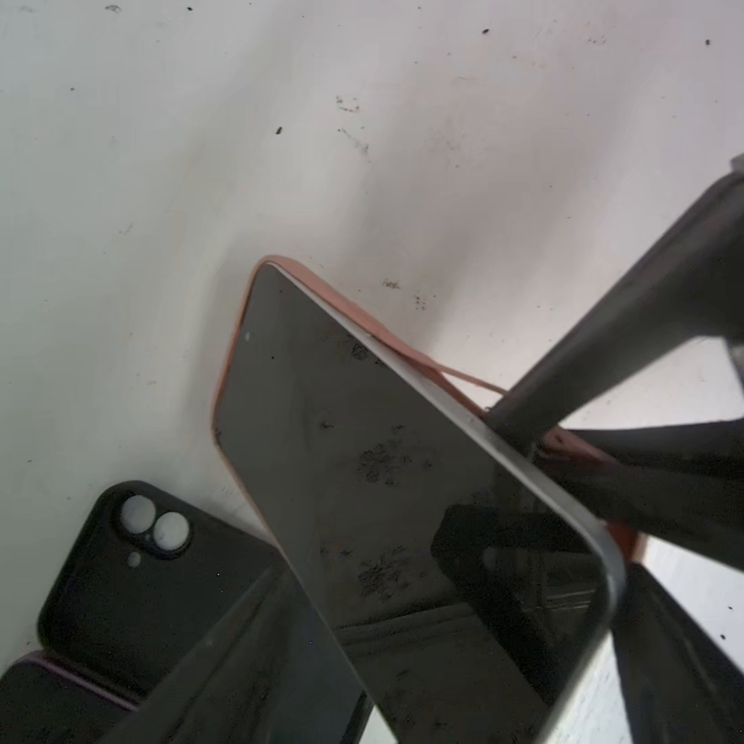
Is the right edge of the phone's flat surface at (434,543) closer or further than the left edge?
Closer.

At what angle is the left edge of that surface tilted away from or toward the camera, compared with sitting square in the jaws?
Away by 36 degrees.

